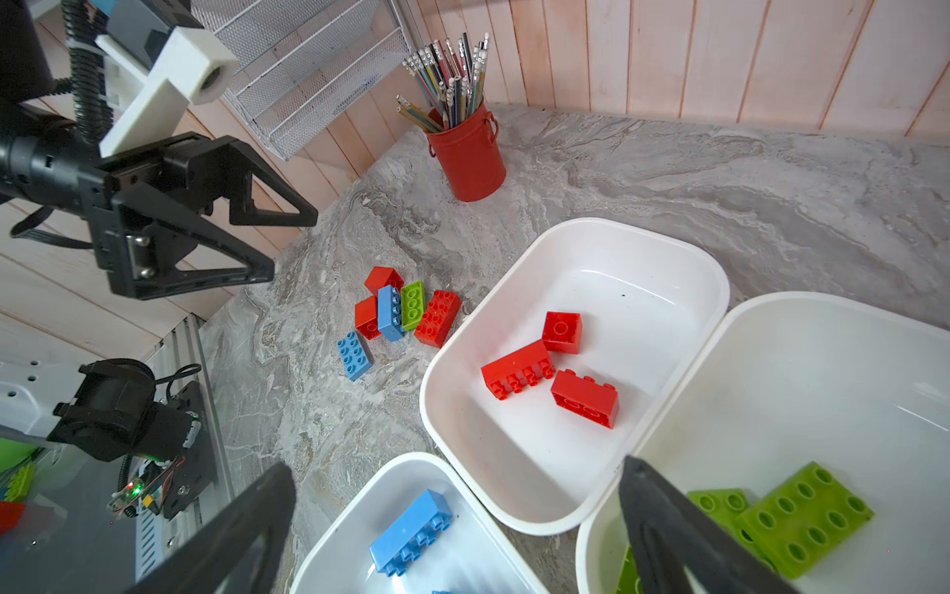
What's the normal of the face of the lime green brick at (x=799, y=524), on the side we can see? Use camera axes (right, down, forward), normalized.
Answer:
[-0.12, -0.61, -0.78]
